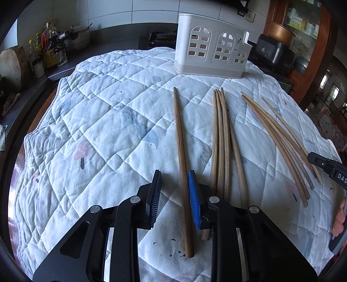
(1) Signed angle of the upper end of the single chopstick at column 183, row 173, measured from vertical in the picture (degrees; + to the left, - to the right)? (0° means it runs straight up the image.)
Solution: 5
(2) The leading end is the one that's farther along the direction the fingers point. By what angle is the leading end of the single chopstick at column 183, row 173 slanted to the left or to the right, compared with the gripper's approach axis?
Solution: 3° left
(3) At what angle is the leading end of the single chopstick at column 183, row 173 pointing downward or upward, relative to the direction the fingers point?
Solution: 37° up
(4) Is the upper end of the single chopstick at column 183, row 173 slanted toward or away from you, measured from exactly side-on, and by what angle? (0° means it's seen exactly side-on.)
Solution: 38° away
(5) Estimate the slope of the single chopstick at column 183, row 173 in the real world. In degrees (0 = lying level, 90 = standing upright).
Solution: 0°
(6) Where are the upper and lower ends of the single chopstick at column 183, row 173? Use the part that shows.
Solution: column 175, row 87 and column 190, row 258
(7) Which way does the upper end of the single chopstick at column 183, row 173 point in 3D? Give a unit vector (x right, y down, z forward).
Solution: [-0.04, -0.79, 0.61]
